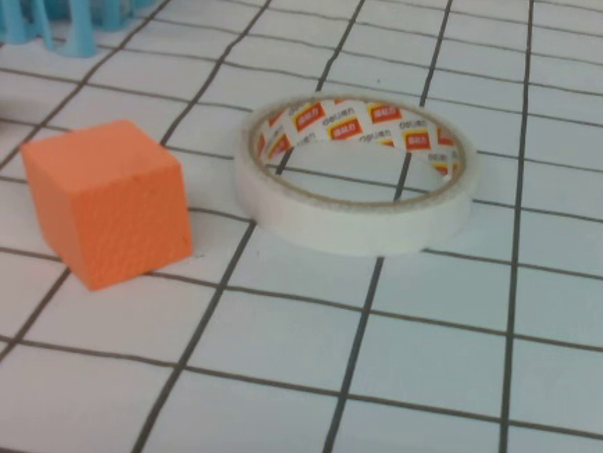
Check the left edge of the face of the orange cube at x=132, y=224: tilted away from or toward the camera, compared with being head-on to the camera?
Toward
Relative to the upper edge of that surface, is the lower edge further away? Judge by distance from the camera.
Yep
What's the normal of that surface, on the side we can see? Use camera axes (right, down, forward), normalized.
x=0.58, y=0.47, z=-0.67
